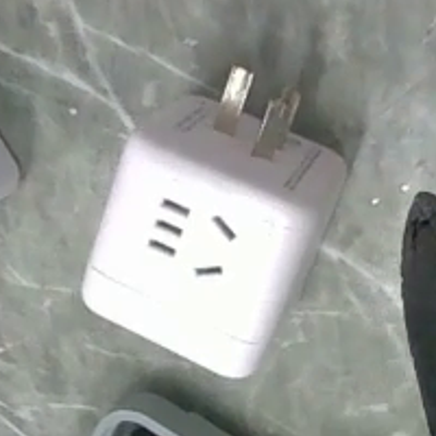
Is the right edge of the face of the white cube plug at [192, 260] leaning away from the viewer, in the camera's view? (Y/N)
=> N
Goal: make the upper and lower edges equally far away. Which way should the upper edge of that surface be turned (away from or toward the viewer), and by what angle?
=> Turn it away from the viewer by 21°
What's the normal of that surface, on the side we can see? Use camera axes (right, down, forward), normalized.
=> (-0.30, 0.30, -0.91)
